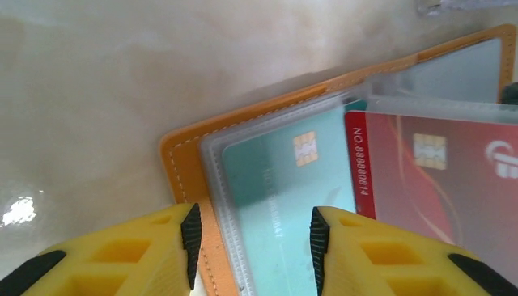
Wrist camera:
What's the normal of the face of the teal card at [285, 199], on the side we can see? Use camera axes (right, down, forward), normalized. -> [0.33, 0.35, -0.88]
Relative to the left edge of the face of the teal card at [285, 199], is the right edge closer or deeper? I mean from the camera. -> Deeper.
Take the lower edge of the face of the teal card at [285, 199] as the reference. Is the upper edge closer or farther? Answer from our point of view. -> Closer.
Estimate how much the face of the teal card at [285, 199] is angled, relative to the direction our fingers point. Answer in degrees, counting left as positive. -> -19
